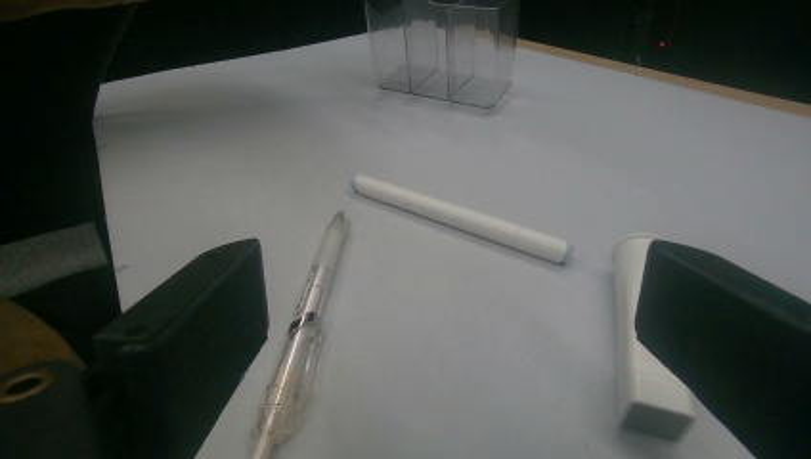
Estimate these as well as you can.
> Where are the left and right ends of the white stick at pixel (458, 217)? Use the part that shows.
(352, 181) and (570, 255)
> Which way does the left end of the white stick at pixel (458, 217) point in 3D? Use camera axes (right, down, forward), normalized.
(-0.83, -0.31, 0.46)
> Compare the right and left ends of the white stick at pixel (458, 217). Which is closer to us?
The right end.
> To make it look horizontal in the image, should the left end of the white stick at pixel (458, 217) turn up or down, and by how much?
Turn it down by 19 degrees.
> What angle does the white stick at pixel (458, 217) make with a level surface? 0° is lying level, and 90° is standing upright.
0 degrees.
